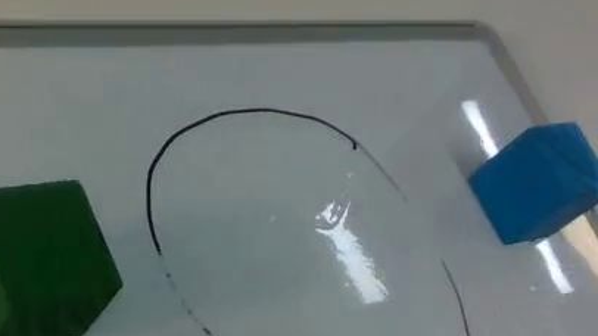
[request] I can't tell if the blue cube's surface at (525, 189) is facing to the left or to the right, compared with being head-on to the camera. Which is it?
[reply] To the left
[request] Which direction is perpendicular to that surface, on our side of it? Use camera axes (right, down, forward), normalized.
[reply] (-0.71, 0.06, -0.70)
